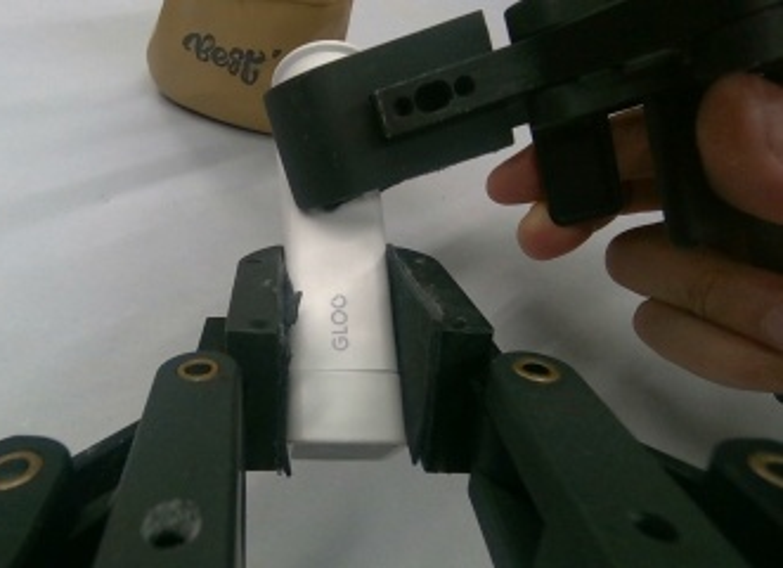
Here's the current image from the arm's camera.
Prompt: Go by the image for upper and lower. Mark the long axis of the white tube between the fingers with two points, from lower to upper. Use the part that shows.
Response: [346, 458] and [336, 183]

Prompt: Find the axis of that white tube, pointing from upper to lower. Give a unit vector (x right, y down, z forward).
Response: (0.07, 0.94, -0.34)

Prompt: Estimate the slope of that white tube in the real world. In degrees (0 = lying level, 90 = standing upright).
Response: 20 deg

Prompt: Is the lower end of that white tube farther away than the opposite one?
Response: No

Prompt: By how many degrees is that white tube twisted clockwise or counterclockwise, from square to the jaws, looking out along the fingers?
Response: 0 deg

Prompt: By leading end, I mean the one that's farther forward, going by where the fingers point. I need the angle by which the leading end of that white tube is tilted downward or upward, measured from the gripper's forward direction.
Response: 52 deg up

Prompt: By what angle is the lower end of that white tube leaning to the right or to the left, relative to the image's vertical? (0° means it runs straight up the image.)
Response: 2 deg right

